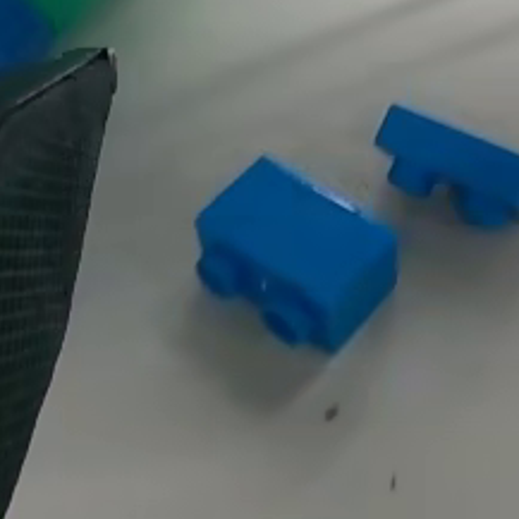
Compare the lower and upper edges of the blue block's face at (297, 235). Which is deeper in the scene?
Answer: the upper edge
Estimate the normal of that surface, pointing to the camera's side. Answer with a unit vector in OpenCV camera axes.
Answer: (-0.09, -0.59, -0.80)
